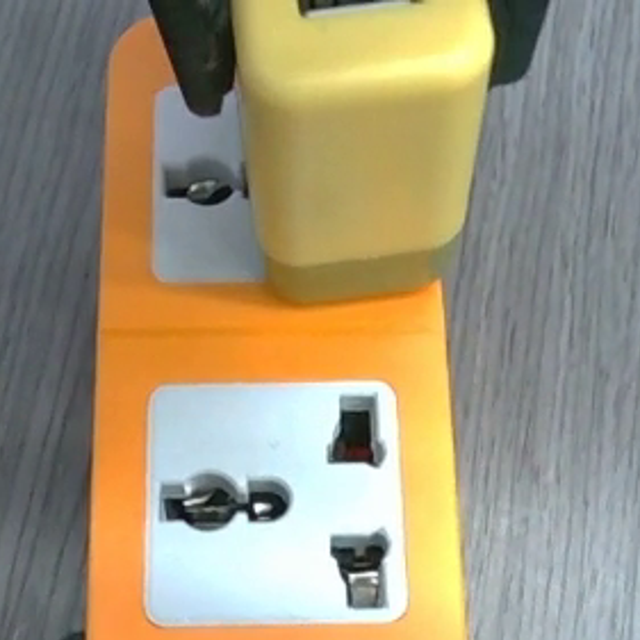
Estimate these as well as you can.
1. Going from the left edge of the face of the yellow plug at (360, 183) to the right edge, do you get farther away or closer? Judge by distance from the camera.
farther away
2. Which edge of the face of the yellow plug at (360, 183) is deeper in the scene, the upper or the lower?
lower
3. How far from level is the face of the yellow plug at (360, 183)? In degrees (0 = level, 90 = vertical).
87°
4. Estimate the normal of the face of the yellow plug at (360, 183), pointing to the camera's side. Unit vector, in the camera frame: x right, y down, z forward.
[0.11, 0.85, -0.52]
